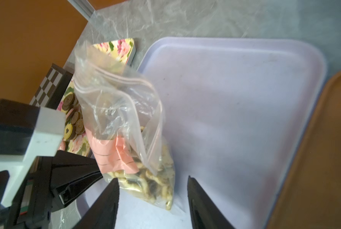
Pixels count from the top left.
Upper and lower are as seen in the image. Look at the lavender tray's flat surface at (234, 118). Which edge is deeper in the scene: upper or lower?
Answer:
Upper
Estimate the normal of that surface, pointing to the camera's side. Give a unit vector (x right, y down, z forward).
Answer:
(-0.40, -0.32, -0.86)
